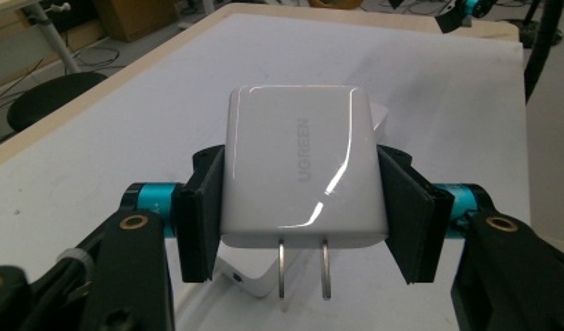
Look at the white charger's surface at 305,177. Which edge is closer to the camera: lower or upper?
Lower
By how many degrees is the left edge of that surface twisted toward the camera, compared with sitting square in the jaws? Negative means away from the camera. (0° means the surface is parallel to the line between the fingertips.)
-1
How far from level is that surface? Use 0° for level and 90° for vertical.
22 deg
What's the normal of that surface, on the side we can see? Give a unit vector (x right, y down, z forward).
x=0.01, y=-0.41, z=-0.91
